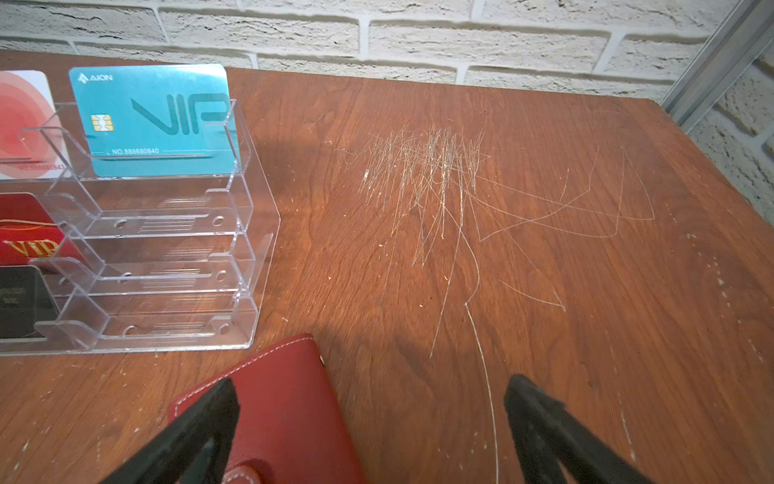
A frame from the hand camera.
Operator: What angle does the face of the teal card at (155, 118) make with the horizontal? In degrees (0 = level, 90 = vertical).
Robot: 54°
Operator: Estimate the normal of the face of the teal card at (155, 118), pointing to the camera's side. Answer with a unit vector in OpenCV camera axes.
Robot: [0.06, 0.28, -0.96]
